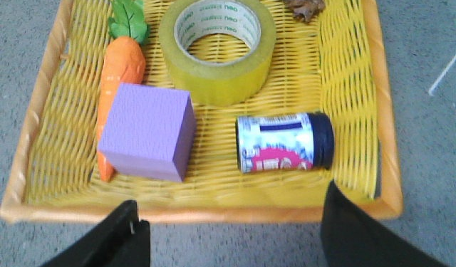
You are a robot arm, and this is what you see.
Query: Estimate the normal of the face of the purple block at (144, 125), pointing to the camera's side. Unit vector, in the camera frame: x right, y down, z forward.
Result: [-0.02, -0.43, -0.90]
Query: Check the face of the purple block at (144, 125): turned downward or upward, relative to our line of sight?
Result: up
